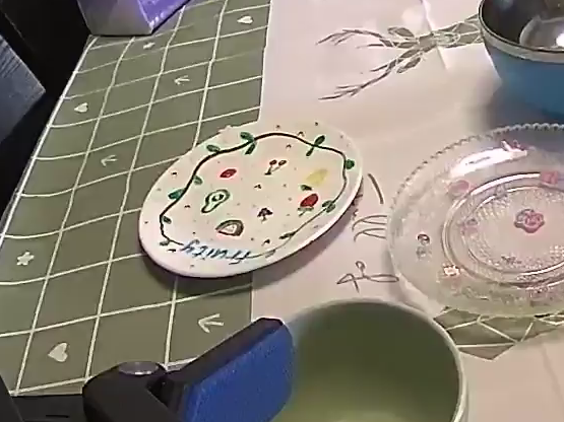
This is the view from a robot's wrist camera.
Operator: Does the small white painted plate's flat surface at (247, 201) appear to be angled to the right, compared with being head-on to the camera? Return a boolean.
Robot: False
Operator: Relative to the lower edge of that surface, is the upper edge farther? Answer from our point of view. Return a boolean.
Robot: True
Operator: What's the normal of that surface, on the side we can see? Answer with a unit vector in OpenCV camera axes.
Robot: x=-0.29, y=-0.74, z=-0.61
